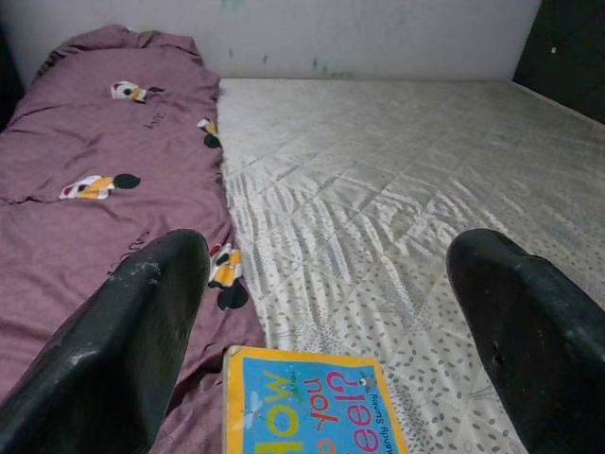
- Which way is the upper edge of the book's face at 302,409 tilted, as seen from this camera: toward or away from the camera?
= away from the camera
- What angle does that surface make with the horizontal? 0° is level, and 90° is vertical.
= 15°
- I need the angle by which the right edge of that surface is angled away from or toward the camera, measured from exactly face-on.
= 22° away from the camera
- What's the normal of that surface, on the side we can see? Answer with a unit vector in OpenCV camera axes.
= [0.33, -0.76, -0.56]
